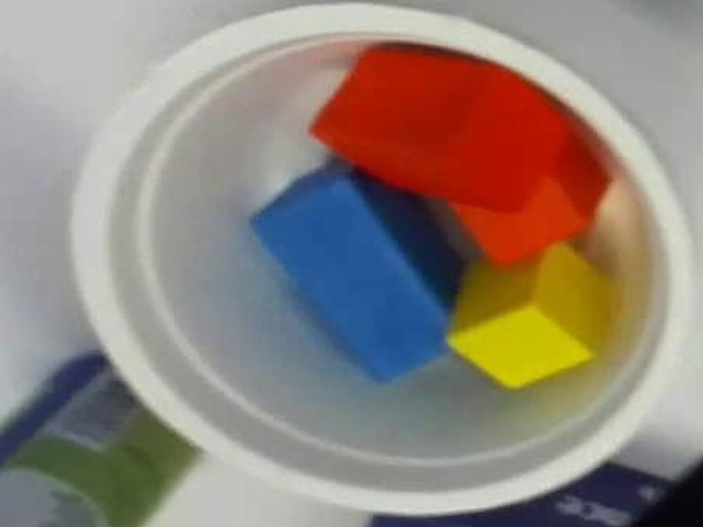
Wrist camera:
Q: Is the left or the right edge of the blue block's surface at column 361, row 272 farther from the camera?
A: left
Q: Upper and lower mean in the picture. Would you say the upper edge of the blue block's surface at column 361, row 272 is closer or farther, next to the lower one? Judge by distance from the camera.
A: closer
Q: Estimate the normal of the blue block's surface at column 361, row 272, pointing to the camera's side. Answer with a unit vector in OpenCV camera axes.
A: (-0.32, 0.47, -0.82)
